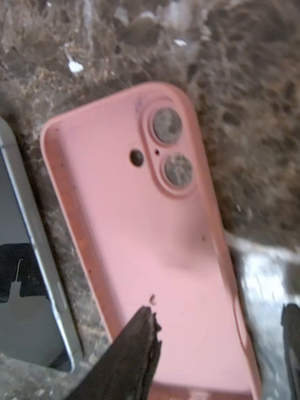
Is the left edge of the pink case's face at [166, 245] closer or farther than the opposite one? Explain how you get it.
Normal (right, down, forward): x=-0.51, y=0.33, z=-0.79
Result: farther

